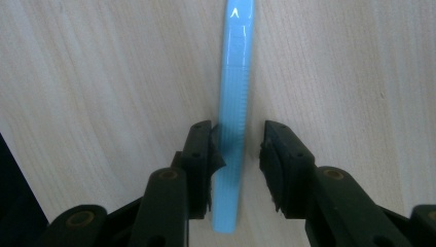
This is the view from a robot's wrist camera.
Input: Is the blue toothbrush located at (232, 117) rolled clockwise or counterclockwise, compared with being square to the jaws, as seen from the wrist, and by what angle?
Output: Clockwise by 2°.
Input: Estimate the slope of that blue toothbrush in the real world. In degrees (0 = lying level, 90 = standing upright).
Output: 0°.
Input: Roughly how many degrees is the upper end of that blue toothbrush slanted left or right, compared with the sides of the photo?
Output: Right by 3°.
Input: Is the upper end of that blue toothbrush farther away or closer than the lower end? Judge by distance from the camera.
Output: Closer.
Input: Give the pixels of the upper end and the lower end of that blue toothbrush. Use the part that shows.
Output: (239, 0) and (224, 232)
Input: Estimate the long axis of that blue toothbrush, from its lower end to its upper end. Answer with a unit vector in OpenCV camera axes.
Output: [0.05, -0.97, -0.23]
